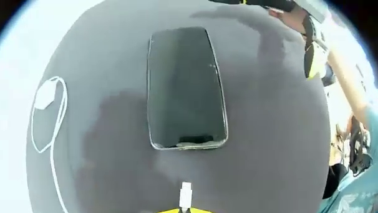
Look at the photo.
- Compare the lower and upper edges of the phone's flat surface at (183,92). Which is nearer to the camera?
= Lower
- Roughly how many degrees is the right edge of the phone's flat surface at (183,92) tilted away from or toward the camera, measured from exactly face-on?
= Toward by 5 deg
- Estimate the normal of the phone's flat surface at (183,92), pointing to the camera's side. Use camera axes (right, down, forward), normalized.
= x=-0.03, y=-0.33, z=-0.94
